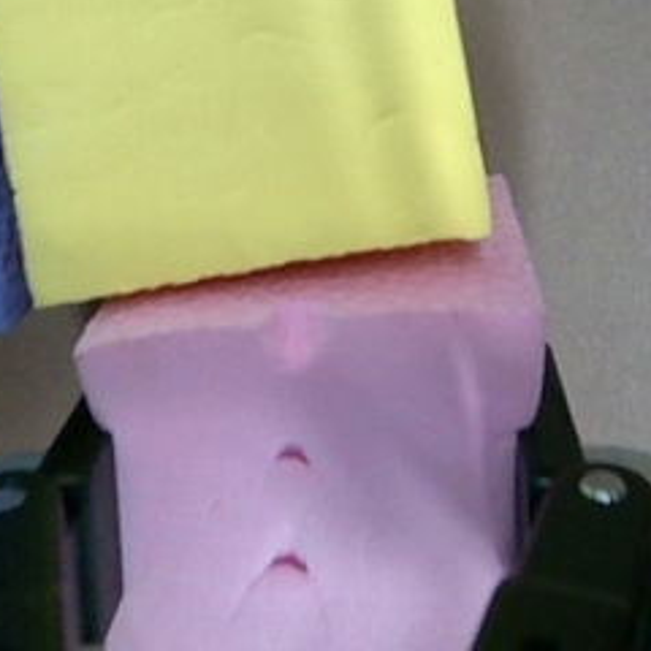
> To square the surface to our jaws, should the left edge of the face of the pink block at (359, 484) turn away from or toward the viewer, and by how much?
Turn it 2° toward the viewer.
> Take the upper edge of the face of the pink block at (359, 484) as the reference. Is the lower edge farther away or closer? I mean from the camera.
Farther away.
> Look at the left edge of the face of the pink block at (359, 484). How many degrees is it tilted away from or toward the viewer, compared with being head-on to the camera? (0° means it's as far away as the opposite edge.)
3° away from the viewer.
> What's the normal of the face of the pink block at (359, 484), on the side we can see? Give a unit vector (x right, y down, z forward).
[-0.08, 0.38, -0.92]
